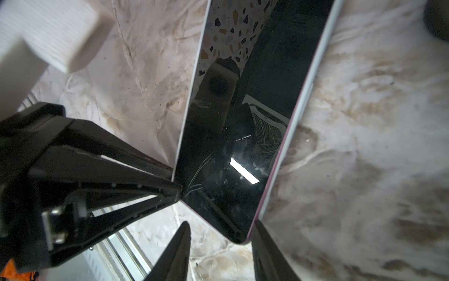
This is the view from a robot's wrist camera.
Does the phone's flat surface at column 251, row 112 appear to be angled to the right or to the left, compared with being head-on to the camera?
to the left

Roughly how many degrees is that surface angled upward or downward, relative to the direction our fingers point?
22 deg upward

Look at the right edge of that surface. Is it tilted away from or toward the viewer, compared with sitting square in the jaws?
toward the viewer

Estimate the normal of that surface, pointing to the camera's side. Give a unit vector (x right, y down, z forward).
[-0.43, 0.08, -0.90]

